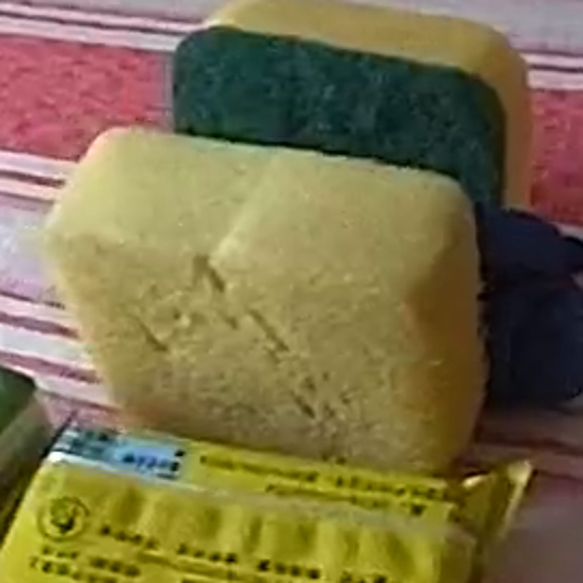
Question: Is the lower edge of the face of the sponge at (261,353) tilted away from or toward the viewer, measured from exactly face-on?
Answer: Away

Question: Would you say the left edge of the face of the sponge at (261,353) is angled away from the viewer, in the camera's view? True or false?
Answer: True

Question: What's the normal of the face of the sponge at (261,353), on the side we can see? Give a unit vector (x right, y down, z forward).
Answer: (-0.43, 0.67, -0.61)

